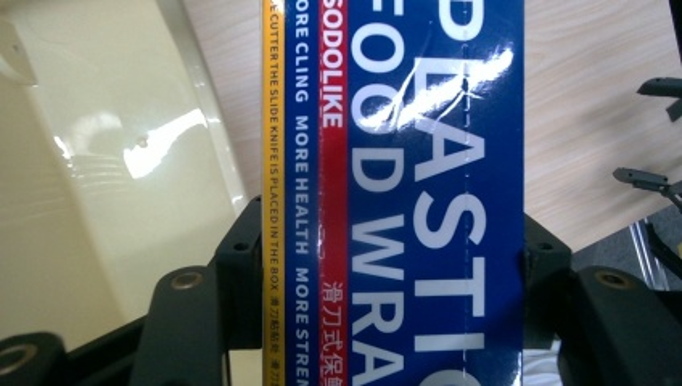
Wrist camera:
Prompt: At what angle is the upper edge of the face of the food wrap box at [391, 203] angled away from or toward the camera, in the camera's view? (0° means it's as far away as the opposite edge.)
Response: 3° toward.

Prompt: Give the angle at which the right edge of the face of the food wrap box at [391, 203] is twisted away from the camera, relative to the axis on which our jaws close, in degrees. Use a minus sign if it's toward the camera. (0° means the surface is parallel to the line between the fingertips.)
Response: 3

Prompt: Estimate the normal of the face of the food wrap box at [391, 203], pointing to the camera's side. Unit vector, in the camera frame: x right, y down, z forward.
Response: [0.05, 0.02, -1.00]

